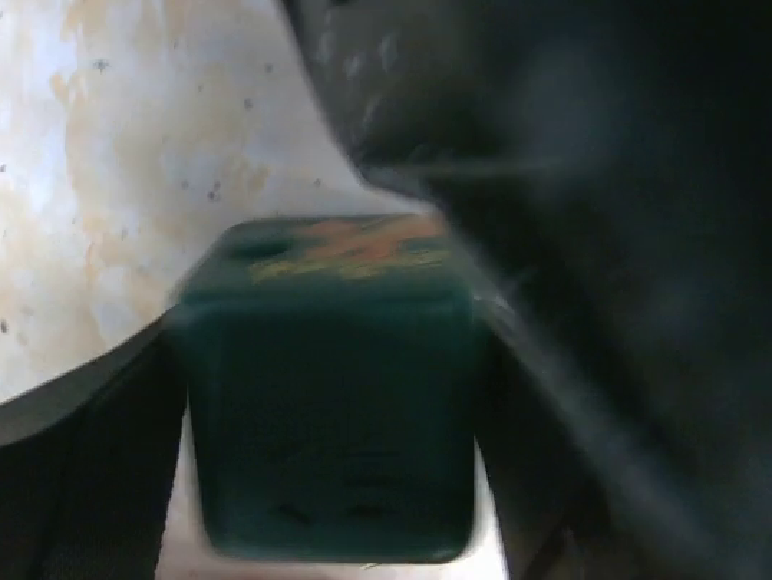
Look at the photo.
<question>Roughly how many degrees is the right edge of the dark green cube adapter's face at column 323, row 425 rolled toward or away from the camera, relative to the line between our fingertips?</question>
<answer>Toward by 4°</answer>
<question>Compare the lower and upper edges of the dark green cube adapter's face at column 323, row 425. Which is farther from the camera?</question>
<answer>Lower</answer>
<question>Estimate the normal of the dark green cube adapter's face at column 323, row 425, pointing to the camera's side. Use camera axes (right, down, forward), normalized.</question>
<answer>x=0.01, y=0.32, z=-0.95</answer>
